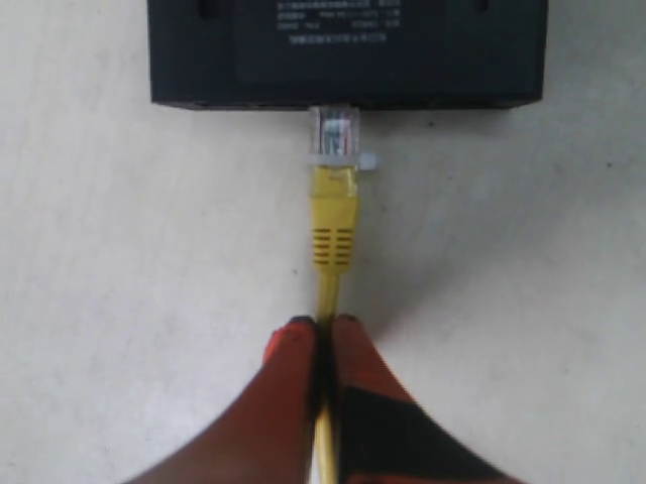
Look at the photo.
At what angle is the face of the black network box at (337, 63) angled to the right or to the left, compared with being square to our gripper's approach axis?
Left by 7°
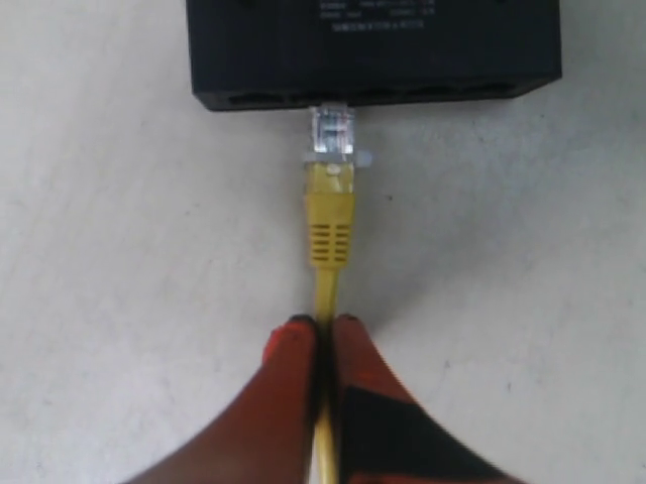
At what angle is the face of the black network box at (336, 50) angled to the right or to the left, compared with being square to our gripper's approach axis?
Right by 3°
